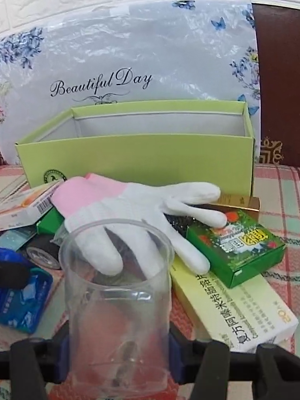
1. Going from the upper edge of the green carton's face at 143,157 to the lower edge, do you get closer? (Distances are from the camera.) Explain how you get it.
Normal (right, down, forward): x=-0.25, y=0.53, z=-0.81
Result: no
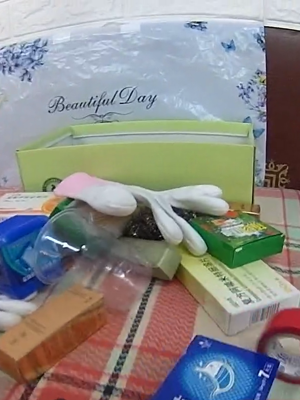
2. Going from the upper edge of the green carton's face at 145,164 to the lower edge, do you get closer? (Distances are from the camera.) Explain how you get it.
Normal (right, down, forward): x=-0.23, y=0.37, z=-0.90
Result: no
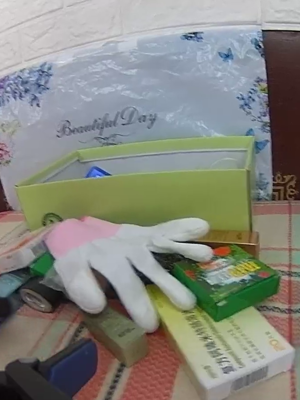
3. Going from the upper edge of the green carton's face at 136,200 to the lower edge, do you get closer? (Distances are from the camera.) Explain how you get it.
Normal (right, down, forward): x=-0.32, y=0.39, z=-0.86
Result: no
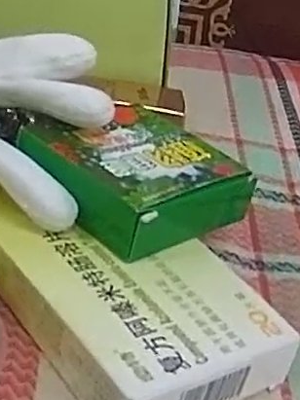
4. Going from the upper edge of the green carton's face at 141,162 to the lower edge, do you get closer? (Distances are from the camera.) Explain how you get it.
Normal (right, down, forward): x=0.18, y=-0.85, z=-0.49
Result: yes
